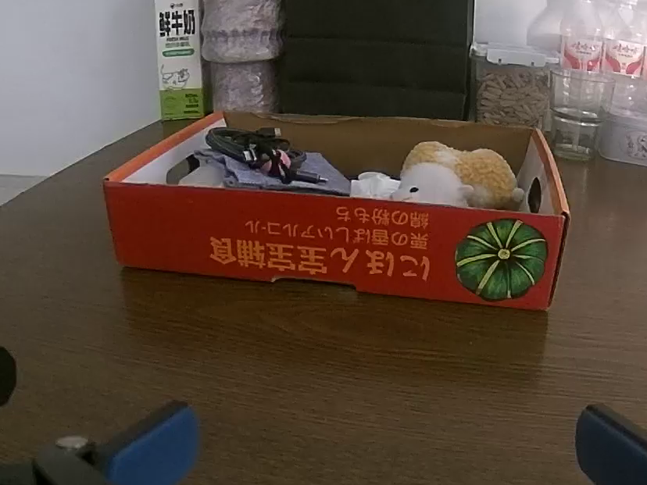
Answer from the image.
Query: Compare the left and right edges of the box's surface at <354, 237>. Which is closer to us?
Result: the right edge
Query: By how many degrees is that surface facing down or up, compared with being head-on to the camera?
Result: 28° down
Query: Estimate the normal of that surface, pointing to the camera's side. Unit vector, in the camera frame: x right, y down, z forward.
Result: (-0.24, 0.47, -0.85)
